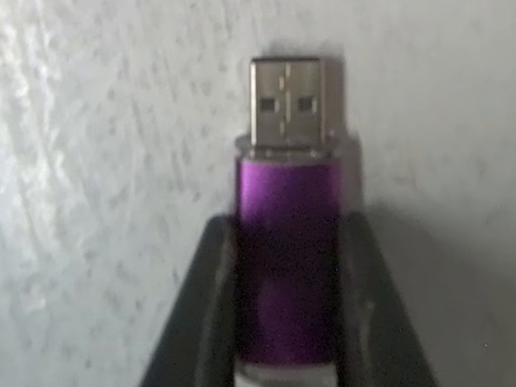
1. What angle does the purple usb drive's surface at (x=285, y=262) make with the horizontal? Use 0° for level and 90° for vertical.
5°.
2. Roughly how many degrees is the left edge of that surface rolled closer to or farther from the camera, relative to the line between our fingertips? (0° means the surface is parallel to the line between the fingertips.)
0°.
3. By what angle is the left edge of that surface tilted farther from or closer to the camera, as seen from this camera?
0°.
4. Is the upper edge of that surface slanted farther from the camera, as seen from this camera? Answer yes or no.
No.
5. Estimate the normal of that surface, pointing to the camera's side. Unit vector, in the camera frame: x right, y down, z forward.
x=-0.05, y=0.33, z=-0.94
